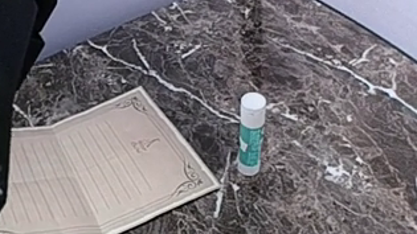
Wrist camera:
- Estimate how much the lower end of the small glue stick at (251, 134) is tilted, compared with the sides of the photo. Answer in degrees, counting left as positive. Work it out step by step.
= Ends: lower (247, 175); upper (254, 92)
Result: 4
